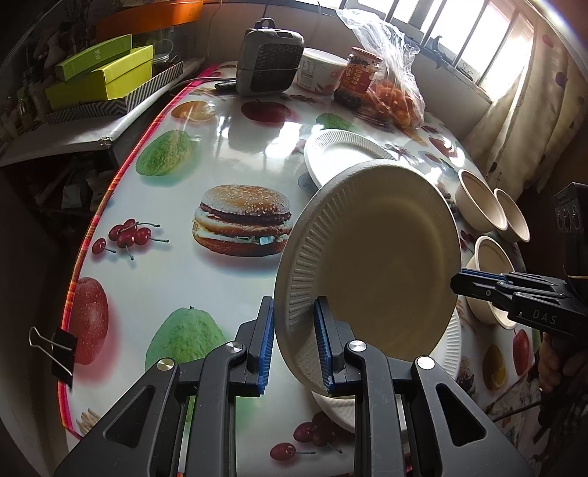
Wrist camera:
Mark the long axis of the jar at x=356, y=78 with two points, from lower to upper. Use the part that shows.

x=344, y=106 and x=368, y=52

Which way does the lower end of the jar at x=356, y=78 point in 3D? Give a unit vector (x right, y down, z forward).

x=-0.25, y=0.53, z=0.81

